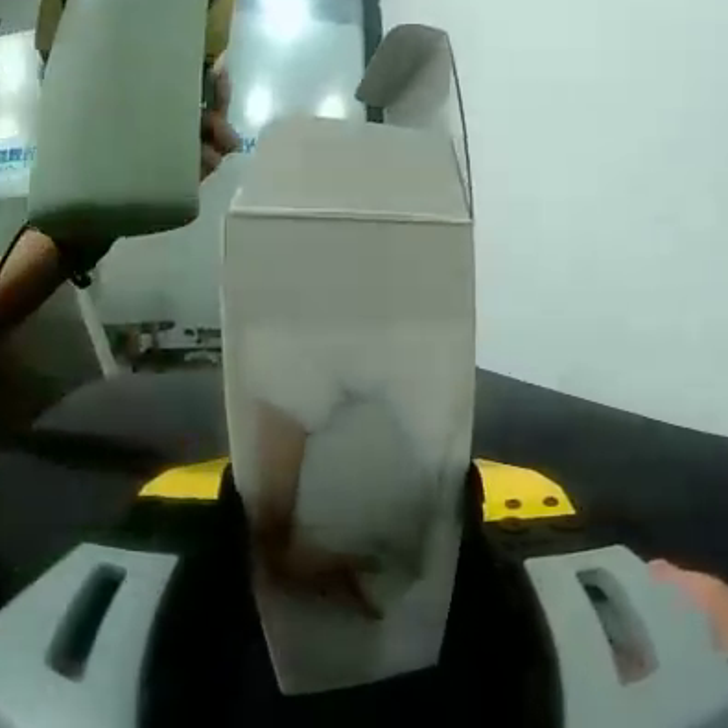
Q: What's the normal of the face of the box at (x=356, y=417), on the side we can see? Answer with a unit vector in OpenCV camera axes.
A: (0.17, 0.14, -0.97)
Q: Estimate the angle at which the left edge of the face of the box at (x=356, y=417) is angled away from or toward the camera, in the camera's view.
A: 9° toward the camera
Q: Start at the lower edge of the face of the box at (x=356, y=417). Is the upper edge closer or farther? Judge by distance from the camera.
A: closer
